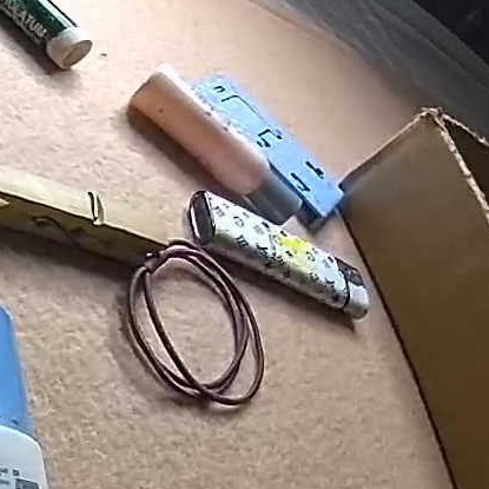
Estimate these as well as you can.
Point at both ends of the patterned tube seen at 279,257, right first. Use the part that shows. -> 371,306 and 185,212
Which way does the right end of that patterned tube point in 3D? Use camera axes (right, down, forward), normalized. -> (0.73, 0.34, 0.59)
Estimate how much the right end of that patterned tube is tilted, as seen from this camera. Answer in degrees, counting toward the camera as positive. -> -40
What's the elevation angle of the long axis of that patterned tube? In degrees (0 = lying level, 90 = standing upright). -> 0 degrees
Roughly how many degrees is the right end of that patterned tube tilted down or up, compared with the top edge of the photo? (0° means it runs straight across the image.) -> down by 27 degrees
